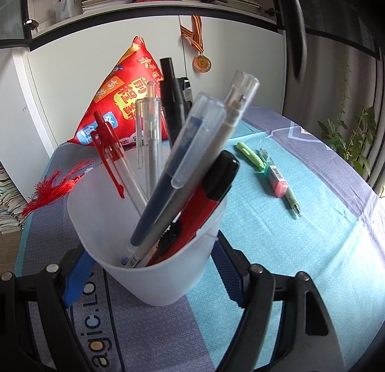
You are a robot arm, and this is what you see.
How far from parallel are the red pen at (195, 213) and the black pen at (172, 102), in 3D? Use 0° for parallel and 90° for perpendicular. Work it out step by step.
Ends: upper (235, 156); lower (150, 268)
Axis, lower to upper (right, down, forward): x=0.50, y=-0.76, z=-0.41
Other ends: upper (166, 57); lower (176, 147)
Other axis, lower to upper: x=-0.02, y=-0.87, z=-0.49
Result: 31 degrees
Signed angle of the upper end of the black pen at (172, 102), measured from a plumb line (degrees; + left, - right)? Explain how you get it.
Ends: upper (166, 57); lower (176, 147)
Axis, lower to upper (right, down, forward): x=-0.02, y=-0.87, z=-0.49
Up: x=0.02, y=-0.73, z=-0.68
Result: 1
